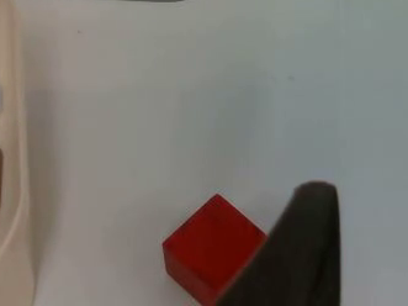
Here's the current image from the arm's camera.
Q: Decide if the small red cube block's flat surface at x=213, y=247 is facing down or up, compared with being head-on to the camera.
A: up
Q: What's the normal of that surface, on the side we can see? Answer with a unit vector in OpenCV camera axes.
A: [-0.04, -0.53, -0.85]
